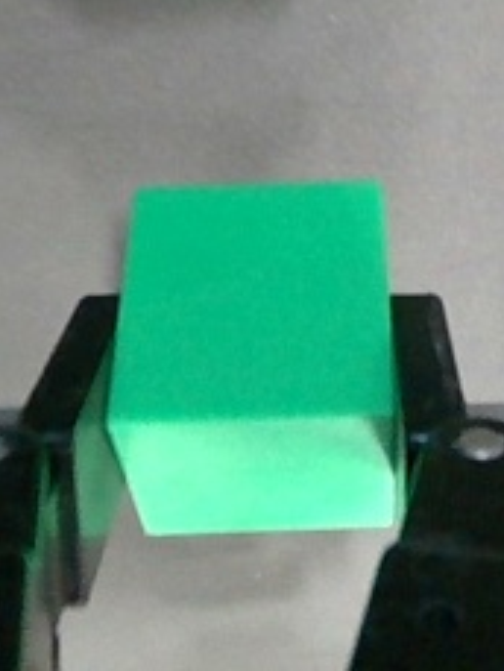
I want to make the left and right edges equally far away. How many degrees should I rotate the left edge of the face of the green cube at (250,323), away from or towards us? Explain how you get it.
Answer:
Normal (right, down, forward): x=-0.05, y=-0.53, z=-0.84
Result: Turn it 3 deg towards us
